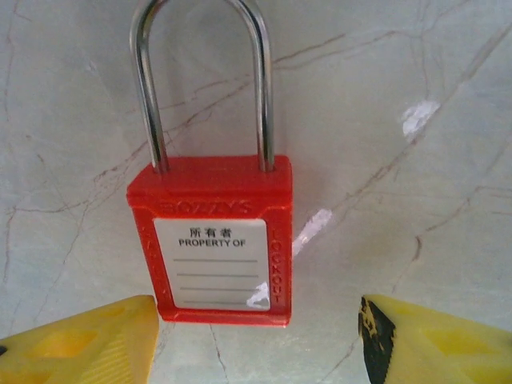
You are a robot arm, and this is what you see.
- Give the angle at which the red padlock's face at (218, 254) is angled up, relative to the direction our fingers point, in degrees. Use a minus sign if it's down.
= -2
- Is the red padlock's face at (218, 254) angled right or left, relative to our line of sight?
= Left
